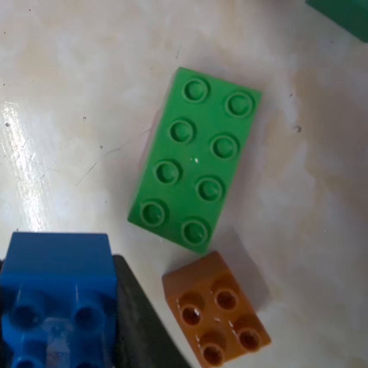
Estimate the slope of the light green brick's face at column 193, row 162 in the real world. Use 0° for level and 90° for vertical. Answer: 1°
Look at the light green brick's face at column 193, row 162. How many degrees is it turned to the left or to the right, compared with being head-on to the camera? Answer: To the right by 10°
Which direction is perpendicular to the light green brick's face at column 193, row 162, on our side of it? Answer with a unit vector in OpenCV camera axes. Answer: x=0.14, y=0.14, z=-0.98
